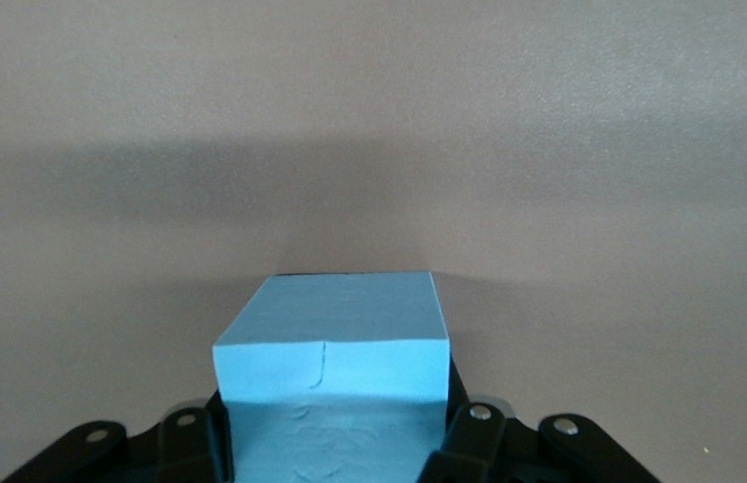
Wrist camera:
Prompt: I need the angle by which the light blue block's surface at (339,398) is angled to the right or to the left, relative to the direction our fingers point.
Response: 0°

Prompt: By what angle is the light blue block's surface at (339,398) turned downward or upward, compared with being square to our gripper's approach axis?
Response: 0°

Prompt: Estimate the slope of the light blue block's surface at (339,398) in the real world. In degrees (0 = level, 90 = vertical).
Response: 5°

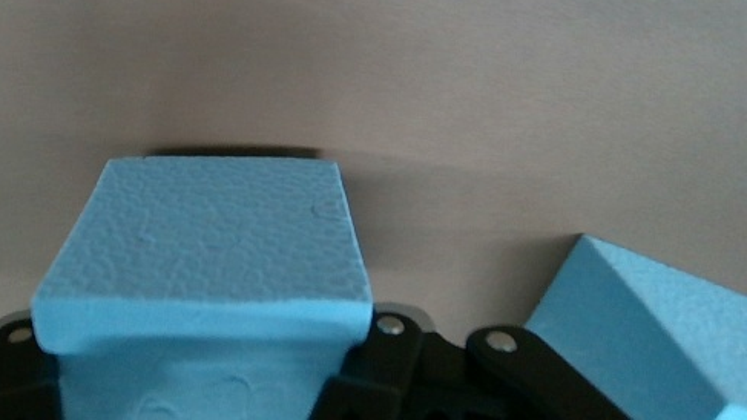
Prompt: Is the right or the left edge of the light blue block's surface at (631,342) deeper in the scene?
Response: Left

